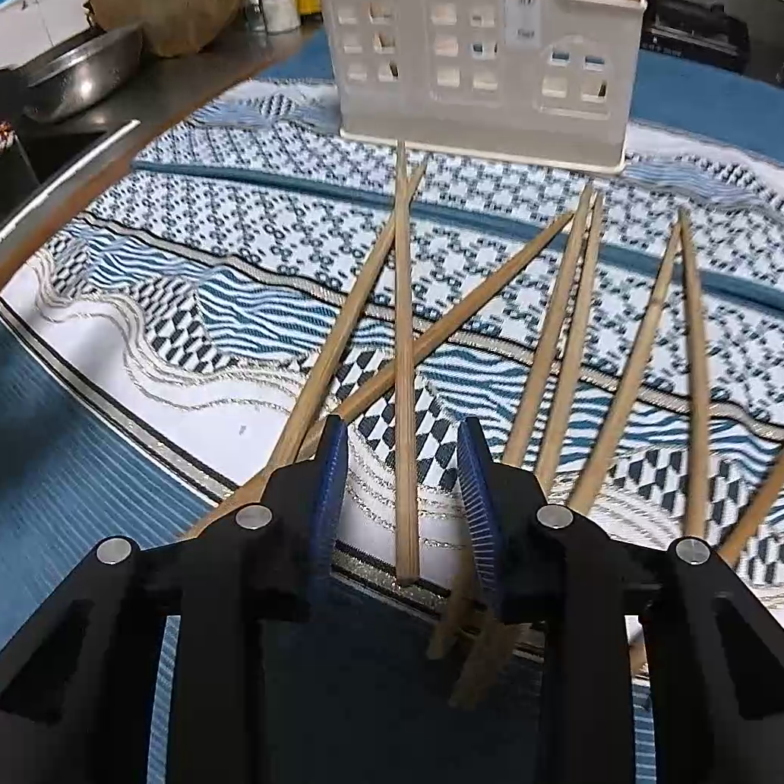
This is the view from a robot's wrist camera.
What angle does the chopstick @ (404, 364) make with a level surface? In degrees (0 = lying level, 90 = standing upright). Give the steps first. Ends: upper (400, 140); lower (406, 586)
Axis, lower to upper (right, down, forward): x=0.00, y=-0.85, z=0.52
Up: x=-0.12, y=-0.51, z=-0.85
Result: 0°
